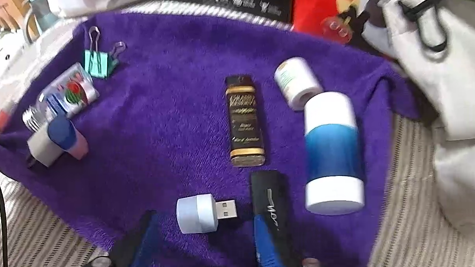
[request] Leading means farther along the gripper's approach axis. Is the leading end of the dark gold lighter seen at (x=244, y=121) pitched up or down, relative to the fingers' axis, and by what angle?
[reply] 48 degrees up
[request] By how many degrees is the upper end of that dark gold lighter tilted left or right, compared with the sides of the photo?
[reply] 7 degrees left
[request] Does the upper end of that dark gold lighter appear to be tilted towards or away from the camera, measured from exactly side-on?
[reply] away
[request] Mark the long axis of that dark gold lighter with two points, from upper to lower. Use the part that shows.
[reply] (x=238, y=74) and (x=249, y=167)
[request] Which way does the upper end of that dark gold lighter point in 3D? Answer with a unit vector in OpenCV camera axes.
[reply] [-0.07, -0.85, 0.52]
